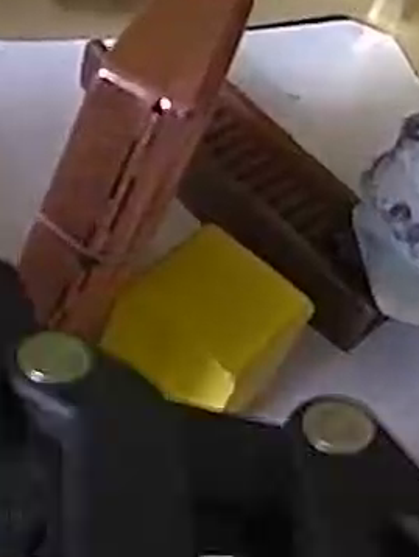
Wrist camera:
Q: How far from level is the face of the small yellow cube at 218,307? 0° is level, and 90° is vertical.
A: 4 degrees
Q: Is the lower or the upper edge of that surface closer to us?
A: the lower edge
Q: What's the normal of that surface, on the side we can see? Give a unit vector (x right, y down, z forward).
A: x=0.23, y=-0.58, z=-0.78
